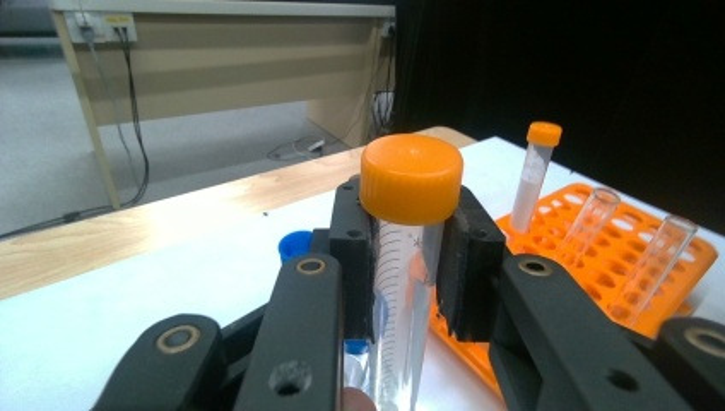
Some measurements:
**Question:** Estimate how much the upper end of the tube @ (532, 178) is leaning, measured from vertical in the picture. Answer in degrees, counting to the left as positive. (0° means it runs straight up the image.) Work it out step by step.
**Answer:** Ends: upper (548, 122); lower (516, 231)
Result: -16

